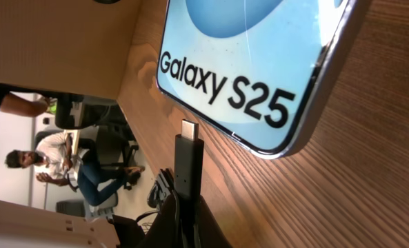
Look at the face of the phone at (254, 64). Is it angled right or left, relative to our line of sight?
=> Left
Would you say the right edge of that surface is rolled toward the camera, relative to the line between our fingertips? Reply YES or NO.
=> YES
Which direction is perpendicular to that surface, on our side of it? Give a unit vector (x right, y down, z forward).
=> (-0.74, 0.02, -0.67)
